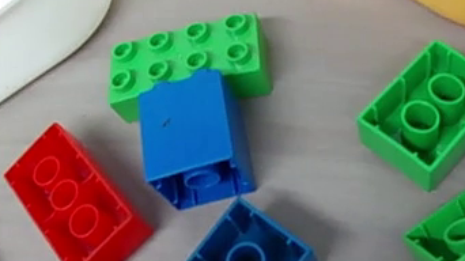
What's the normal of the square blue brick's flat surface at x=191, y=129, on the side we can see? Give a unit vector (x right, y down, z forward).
x=-0.28, y=-0.47, z=-0.84
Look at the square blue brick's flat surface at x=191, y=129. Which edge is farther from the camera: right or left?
left
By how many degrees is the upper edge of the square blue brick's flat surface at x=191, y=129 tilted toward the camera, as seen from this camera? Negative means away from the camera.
-30
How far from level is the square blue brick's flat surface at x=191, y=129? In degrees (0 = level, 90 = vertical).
1 deg
